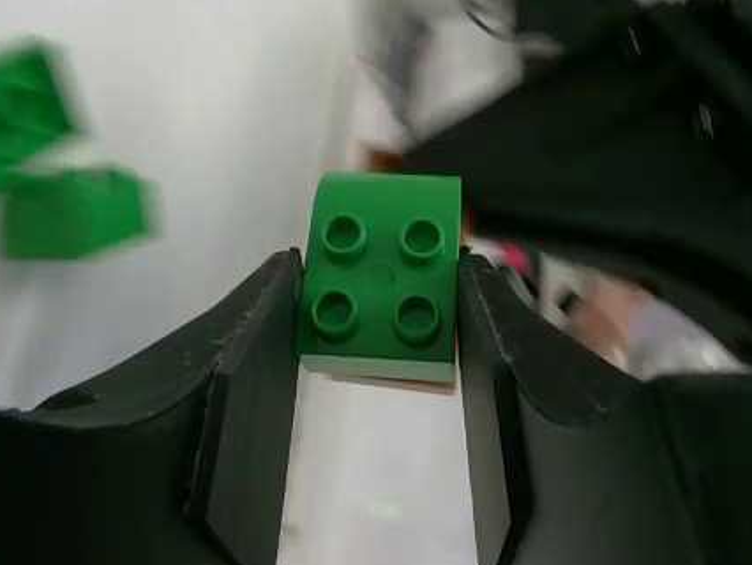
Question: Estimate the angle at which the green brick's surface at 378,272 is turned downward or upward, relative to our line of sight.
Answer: up by 16°

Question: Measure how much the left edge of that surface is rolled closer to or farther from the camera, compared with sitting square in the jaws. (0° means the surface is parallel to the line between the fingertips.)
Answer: 0°

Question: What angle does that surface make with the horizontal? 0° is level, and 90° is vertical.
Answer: 73°

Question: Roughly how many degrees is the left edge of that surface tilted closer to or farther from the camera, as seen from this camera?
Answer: farther by 2°

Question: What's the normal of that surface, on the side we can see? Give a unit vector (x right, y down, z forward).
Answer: x=-0.04, y=-0.25, z=-0.97

